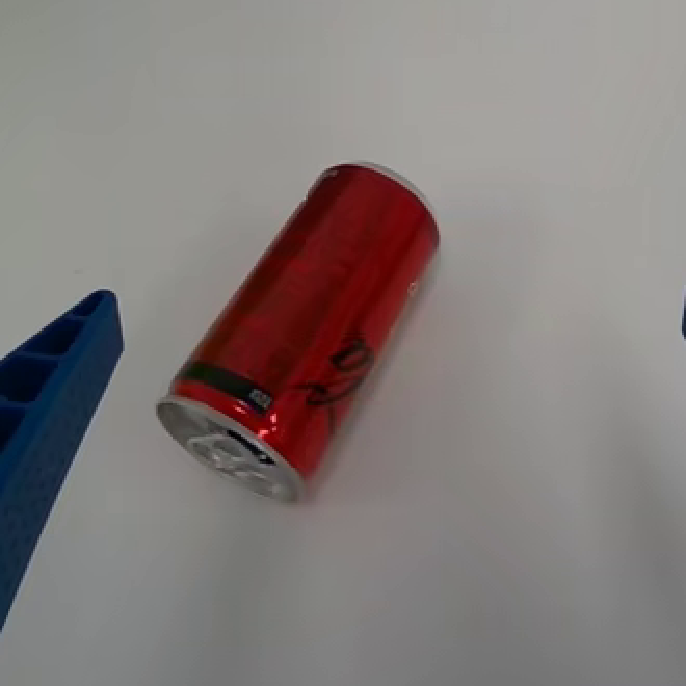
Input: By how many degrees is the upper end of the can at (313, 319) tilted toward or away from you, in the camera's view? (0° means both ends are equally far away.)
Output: away from me by 25 deg
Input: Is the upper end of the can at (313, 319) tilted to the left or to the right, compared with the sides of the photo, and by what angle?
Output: to the right by 31 deg
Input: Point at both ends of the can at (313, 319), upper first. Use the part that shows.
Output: (398, 179) and (219, 474)
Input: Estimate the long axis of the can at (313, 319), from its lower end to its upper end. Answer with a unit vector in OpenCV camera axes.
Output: x=0.46, y=-0.79, z=0.40
